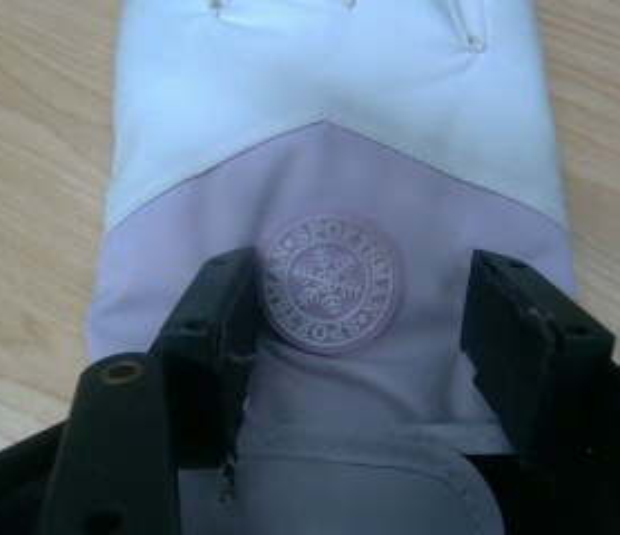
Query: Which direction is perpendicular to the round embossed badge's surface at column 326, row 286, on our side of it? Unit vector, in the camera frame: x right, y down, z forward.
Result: [0.05, -0.12, -0.99]
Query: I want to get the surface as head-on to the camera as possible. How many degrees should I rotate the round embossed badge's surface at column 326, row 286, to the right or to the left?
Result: turn it 5° left
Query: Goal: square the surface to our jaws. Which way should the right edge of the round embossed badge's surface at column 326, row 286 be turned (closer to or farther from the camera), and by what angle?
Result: turn it 3° closer to the camera
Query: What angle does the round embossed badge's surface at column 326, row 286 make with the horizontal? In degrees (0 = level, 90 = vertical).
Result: 14°
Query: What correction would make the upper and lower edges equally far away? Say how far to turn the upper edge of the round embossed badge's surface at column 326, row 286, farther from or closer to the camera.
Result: turn it 4° closer to the camera
